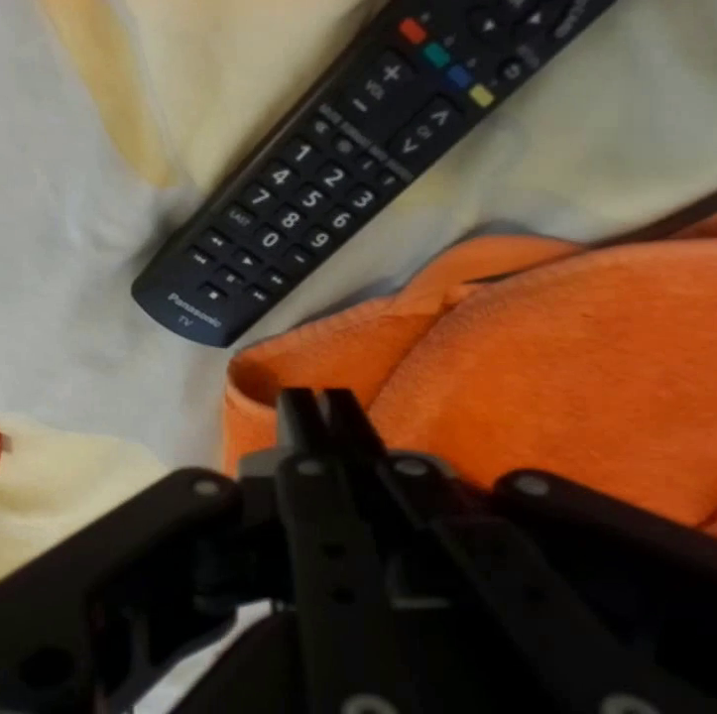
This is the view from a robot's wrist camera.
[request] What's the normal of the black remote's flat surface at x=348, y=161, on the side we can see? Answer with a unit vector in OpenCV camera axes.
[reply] (0.17, 0.70, -0.70)
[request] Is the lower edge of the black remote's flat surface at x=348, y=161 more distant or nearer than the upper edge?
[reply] More distant
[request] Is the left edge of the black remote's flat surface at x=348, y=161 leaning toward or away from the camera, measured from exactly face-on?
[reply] Toward
